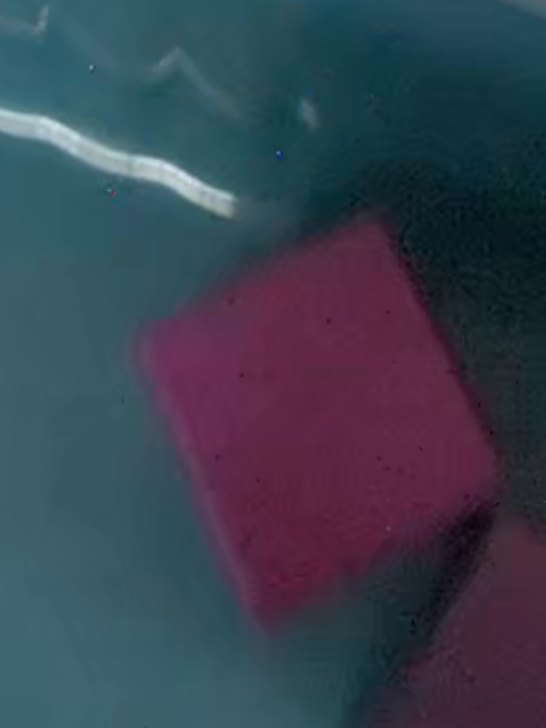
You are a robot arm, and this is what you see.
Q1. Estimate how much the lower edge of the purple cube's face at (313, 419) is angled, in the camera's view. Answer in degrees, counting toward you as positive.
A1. 3

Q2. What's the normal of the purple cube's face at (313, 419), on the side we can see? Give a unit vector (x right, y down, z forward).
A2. x=-0.03, y=-0.08, z=-1.00

